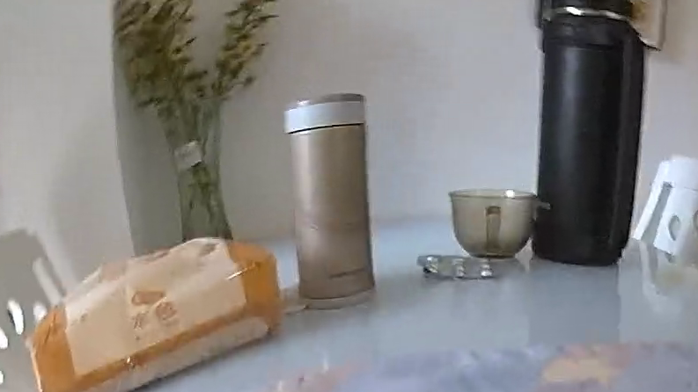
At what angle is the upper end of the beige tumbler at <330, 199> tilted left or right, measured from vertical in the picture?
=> 3° left
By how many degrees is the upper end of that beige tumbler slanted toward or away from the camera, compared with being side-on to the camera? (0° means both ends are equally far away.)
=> 5° toward
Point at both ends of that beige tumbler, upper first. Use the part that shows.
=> <327, 94> and <337, 306>
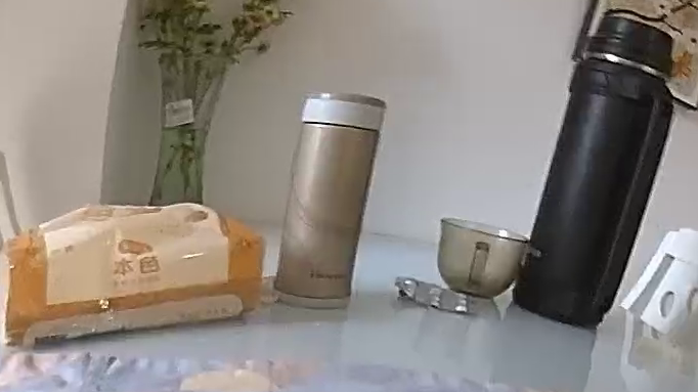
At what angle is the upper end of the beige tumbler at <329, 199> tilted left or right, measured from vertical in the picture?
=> 10° right
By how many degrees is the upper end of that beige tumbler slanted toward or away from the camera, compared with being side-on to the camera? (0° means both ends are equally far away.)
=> 4° toward
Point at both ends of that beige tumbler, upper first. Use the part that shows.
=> <350, 93> and <311, 307>
